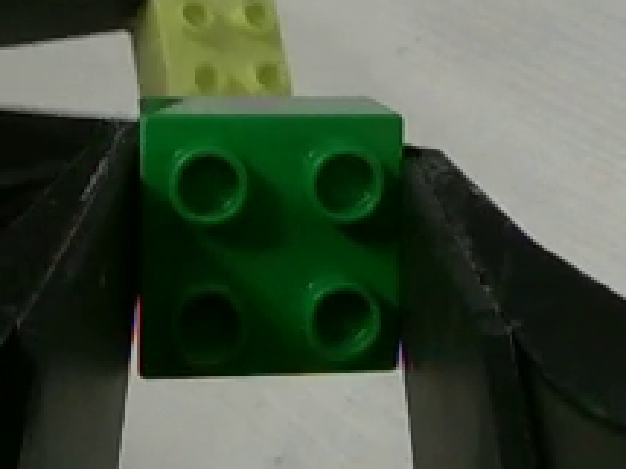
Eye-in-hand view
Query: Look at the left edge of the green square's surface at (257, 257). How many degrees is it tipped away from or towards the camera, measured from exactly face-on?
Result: Towards by 3°
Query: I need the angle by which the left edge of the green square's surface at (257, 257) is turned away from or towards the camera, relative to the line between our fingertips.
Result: Towards by 4°
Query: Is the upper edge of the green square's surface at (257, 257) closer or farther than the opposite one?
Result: Closer
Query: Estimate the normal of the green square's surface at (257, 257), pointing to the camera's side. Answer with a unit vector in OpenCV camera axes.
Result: x=0.09, y=0.20, z=-0.97
